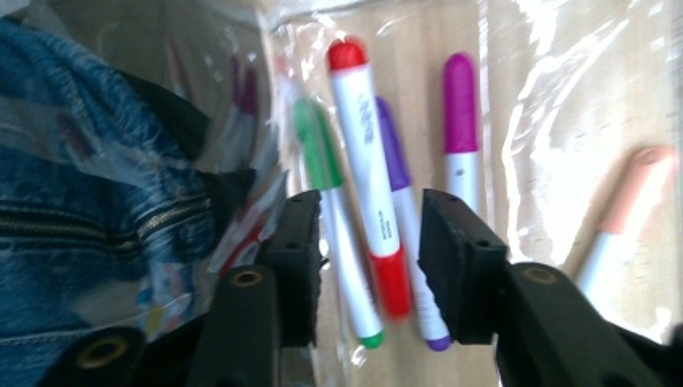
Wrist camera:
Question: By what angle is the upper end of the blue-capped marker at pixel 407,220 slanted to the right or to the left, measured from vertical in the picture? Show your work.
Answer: Ends: upper 382,97; lower 432,352
Result: 11 degrees left

